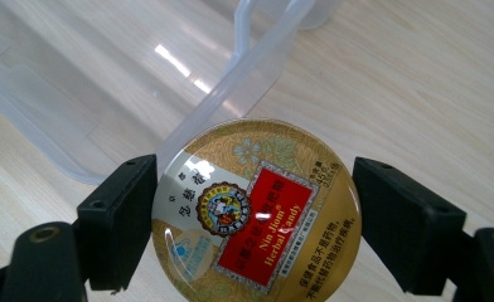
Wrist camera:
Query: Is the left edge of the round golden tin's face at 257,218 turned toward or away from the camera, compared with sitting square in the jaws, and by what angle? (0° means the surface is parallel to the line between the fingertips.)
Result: Away by 3 deg
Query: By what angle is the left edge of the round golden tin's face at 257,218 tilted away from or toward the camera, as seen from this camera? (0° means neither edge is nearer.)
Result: Toward by 4 deg
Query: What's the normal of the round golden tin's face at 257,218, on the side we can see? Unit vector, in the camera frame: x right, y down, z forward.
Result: x=0.04, y=-0.02, z=-1.00
